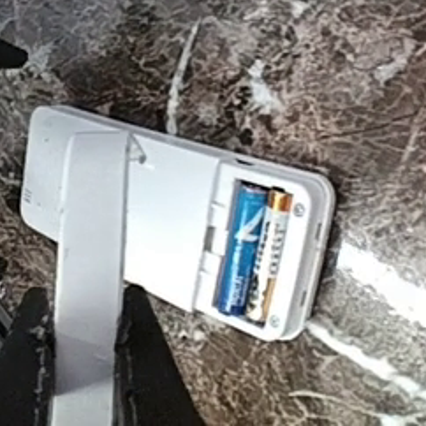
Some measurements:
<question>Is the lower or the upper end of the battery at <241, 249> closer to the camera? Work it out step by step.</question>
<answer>Ends: lower <228, 314>; upper <252, 184>
Axis, upper to lower (right, down, forward): [-0.15, 0.95, 0.26]
Result: Upper</answer>
